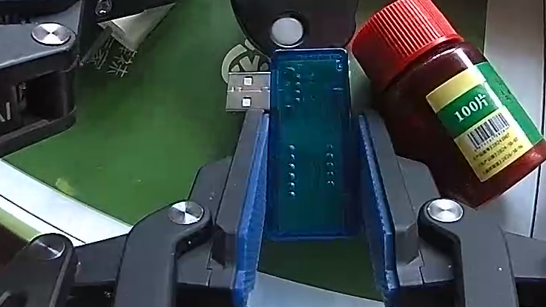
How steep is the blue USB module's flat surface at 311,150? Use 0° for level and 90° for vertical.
6 degrees

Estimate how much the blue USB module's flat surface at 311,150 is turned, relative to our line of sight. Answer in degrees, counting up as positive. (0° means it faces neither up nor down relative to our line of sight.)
12

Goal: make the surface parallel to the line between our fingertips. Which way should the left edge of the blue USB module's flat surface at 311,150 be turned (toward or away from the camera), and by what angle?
Turn it 5 degrees toward the camera

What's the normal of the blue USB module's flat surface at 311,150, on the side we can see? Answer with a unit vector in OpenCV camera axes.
x=-0.16, y=-0.21, z=-0.97

